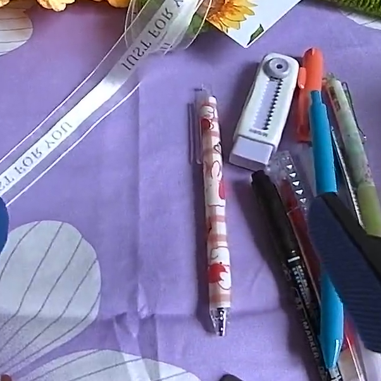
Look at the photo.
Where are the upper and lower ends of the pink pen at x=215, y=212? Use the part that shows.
x=205, y=87 and x=222, y=335
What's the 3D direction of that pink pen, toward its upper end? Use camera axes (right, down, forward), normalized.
[-0.04, -0.90, 0.44]
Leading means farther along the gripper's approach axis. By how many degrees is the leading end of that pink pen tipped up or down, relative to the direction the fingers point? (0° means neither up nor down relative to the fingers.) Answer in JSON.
{"direction": "up", "degrees": 33}
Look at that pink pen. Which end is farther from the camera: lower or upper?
the upper end
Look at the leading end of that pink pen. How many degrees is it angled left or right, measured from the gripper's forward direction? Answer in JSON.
{"direction": "none", "degrees": 0}
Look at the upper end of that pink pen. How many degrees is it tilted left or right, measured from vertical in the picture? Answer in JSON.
{"direction": "left", "degrees": 4}
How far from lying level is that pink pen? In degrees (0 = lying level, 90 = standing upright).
2°
